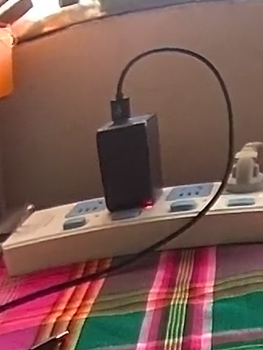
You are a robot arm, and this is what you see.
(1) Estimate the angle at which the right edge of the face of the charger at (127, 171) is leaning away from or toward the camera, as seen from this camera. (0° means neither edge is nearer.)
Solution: 11 degrees toward
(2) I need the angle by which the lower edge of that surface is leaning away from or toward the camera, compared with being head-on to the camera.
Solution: 15 degrees away
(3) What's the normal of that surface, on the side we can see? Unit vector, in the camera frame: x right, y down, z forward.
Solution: x=-0.18, y=0.26, z=-0.95
